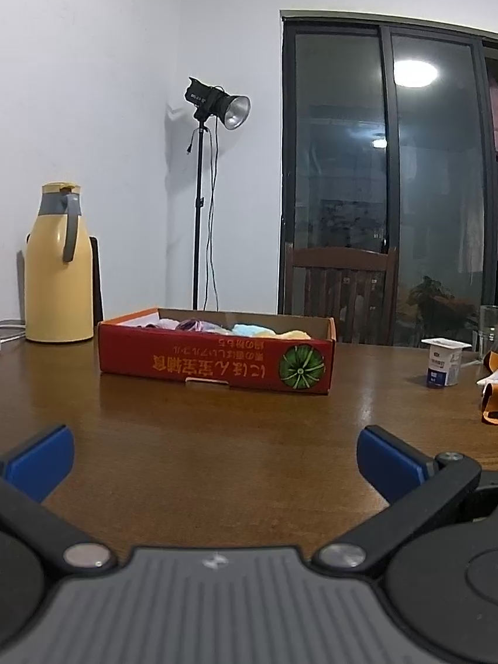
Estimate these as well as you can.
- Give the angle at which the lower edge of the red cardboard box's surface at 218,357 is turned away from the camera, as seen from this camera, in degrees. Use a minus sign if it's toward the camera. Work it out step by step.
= Normal (right, down, forward): x=-0.19, y=0.19, z=-0.96
Result: 15
